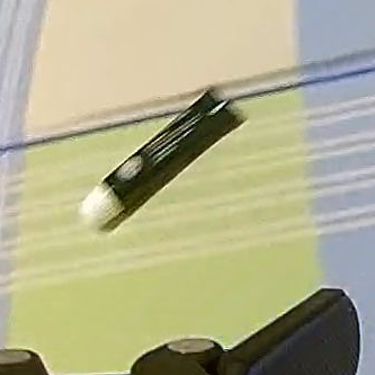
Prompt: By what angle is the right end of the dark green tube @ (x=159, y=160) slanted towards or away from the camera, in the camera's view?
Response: away by 7 deg

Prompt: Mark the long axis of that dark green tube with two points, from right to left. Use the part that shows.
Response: (x=232, y=99) and (x=88, y=223)

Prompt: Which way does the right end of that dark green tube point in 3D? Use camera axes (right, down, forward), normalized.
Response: x=0.76, y=-0.64, z=0.13

